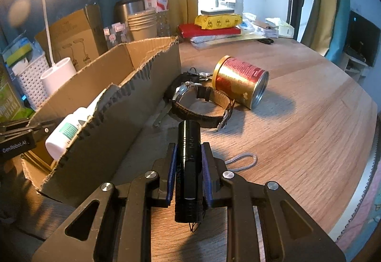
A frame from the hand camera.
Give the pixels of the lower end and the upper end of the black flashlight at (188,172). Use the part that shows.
(188,223) and (189,120)

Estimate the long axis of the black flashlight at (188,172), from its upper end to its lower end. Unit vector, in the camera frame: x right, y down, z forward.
(0.00, 0.84, -0.54)

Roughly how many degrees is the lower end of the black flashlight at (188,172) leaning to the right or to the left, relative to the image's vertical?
Left by 1 deg.

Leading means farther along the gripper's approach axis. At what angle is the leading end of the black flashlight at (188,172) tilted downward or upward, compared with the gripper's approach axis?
Up by 34 deg.

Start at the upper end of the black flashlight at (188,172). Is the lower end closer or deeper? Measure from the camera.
Closer.

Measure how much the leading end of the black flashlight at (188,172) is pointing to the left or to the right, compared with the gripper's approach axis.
Right by 1 deg.

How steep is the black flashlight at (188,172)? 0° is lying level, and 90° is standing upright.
4 deg.

